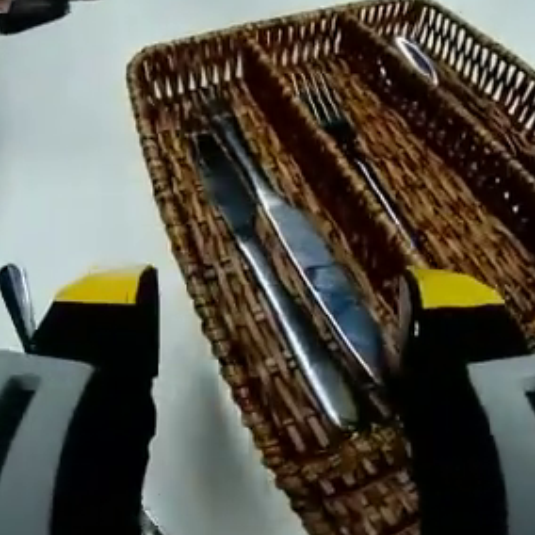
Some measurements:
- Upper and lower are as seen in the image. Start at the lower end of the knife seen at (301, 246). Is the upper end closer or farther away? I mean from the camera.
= farther away
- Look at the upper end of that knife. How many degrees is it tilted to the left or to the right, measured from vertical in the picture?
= 34° left
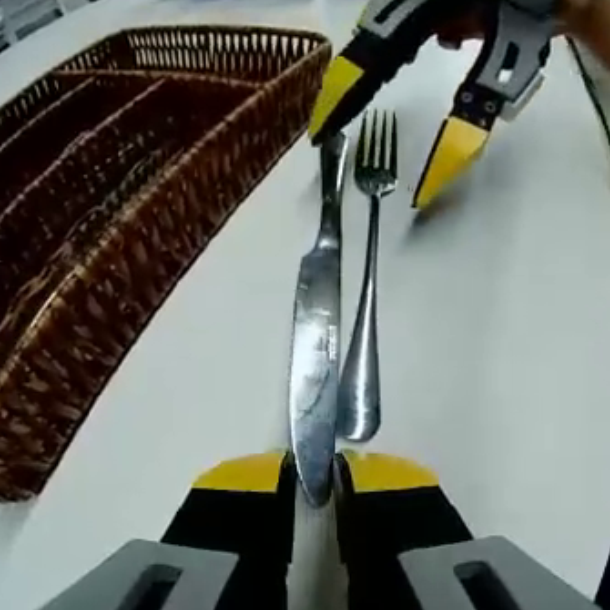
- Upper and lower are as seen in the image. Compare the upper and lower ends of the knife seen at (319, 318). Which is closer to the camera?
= lower
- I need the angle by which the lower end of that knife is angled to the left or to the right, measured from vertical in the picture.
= 5° left
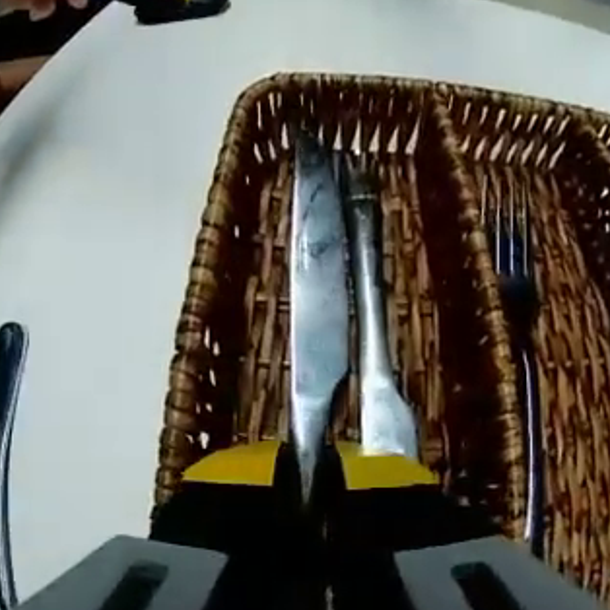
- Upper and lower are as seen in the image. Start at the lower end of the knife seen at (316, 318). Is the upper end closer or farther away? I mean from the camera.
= farther away
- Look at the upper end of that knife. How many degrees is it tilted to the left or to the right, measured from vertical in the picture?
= 1° right
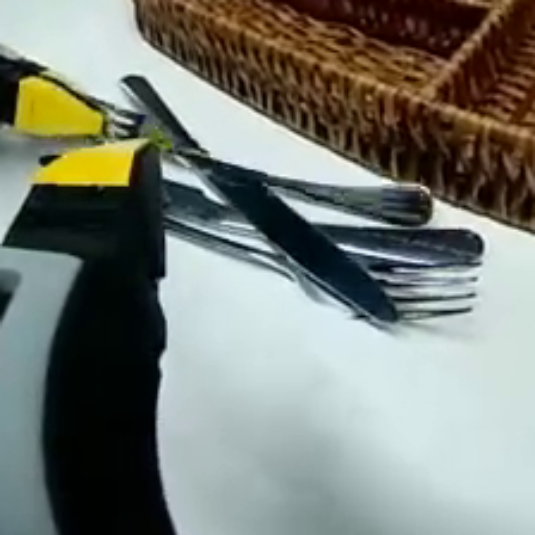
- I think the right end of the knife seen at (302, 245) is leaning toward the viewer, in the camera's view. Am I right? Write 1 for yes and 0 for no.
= 1
